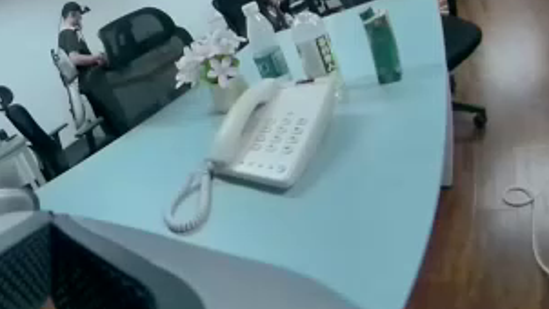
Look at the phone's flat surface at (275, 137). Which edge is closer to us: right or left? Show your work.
Normal (right, down, forward): [-0.38, -0.60, -0.71]
Result: Right.
